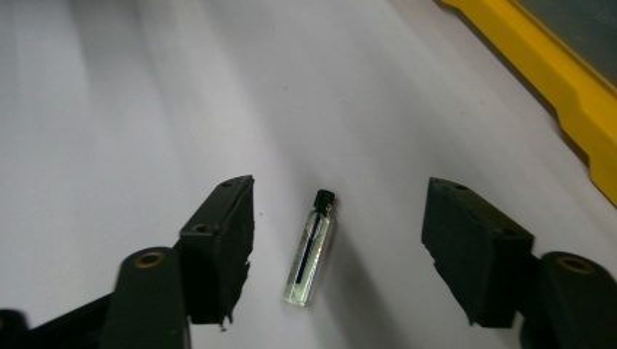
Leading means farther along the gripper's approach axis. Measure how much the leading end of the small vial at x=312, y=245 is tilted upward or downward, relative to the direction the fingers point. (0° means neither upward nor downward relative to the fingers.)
55 degrees up
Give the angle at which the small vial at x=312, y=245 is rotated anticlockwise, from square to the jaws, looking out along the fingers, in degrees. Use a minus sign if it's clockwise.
-21
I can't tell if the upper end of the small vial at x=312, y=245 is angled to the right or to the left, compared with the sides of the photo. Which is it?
right
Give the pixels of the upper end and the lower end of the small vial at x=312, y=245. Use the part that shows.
x=328, y=191 and x=294, y=304
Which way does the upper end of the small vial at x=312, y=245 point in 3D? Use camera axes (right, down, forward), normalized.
(0.29, -0.91, 0.29)
